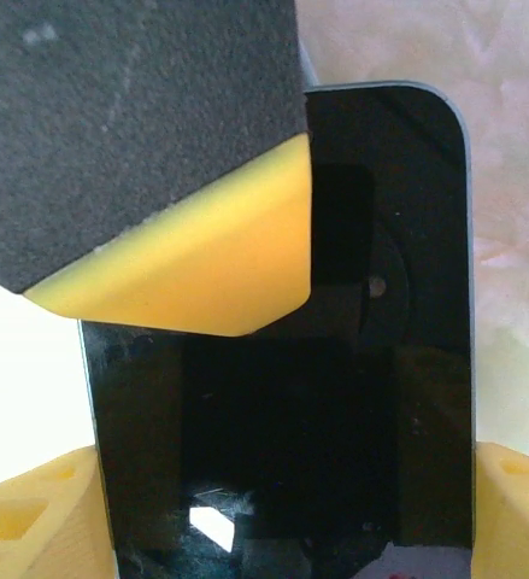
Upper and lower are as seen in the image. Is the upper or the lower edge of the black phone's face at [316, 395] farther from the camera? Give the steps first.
Normal (right, down, forward): (-0.04, 0.11, -0.99)
Result: Lower
